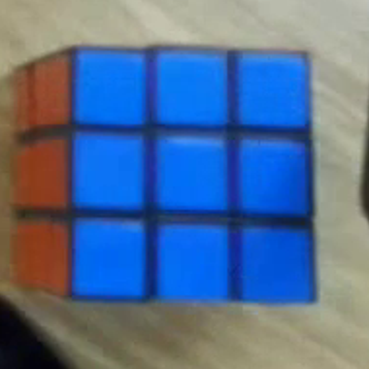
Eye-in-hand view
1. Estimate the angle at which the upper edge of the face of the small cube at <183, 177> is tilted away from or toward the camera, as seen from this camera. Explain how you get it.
Normal (right, down, forward): x=0.30, y=-0.09, z=-0.95
Result: Away by 5°
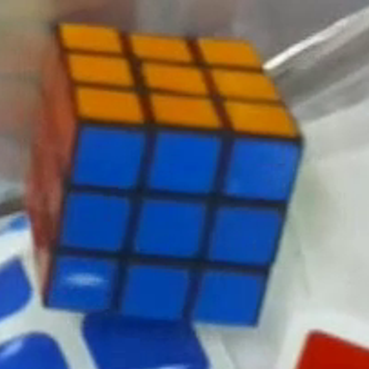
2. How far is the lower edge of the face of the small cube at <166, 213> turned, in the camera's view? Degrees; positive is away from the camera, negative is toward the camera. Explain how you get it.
Normal (right, down, forward): x=0.16, y=0.50, z=-0.85
Result: 31
